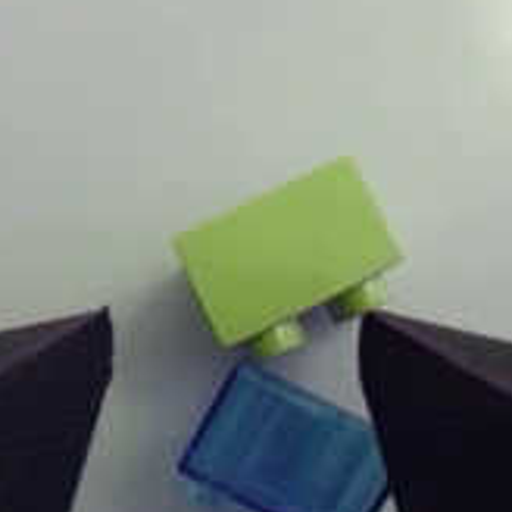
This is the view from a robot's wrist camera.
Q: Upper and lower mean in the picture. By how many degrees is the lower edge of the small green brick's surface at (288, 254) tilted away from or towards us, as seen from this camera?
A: towards by 4°
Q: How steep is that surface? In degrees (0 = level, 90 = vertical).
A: 2°
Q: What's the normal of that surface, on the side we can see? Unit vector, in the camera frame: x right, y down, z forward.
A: (-0.03, -0.07, -1.00)
